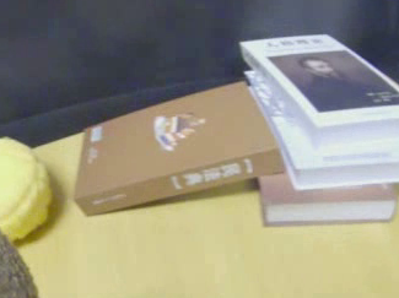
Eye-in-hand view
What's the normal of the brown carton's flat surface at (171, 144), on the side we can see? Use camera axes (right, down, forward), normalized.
x=-0.28, y=-0.74, z=-0.61
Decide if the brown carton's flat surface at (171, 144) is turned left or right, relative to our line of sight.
Left
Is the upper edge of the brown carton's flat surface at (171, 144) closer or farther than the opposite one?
Farther
